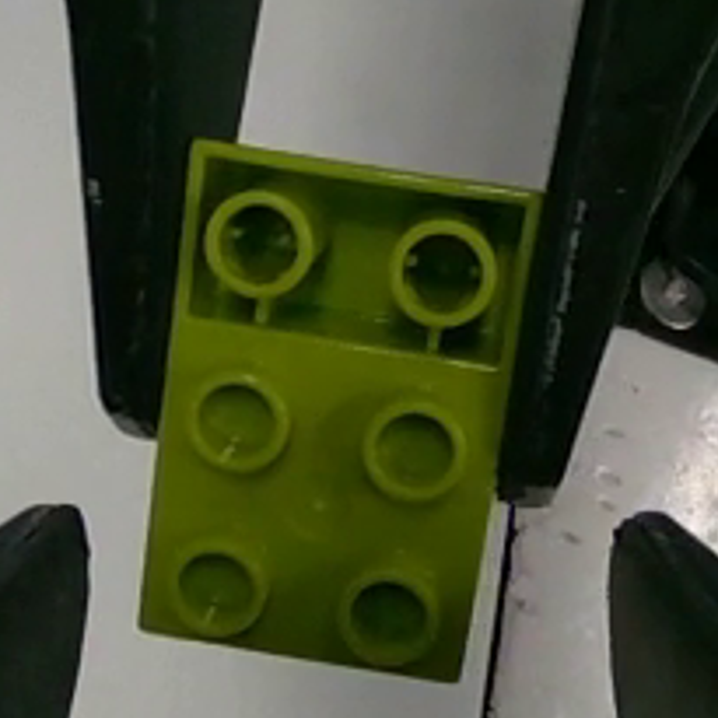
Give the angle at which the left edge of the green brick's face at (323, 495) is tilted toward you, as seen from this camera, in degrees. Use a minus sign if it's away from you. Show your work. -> Normal (right, down, forward): (-0.09, 0.24, -0.97)
Result: -7
